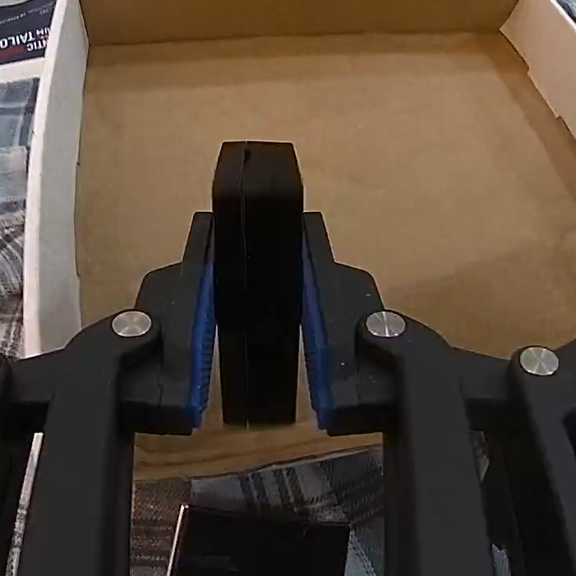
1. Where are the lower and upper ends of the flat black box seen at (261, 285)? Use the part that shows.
(255, 426) and (266, 141)
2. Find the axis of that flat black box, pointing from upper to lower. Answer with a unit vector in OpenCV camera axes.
[-0.04, 0.98, 0.18]
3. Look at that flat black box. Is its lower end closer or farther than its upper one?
Farther.
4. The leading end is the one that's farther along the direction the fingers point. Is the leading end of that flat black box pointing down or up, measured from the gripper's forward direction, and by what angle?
Up by 63°.
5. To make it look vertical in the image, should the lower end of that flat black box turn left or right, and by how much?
Turn it right by 2°.
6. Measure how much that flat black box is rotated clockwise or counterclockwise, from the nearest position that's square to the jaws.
Clockwise by 2°.
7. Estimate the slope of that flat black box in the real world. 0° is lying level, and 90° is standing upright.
31°.
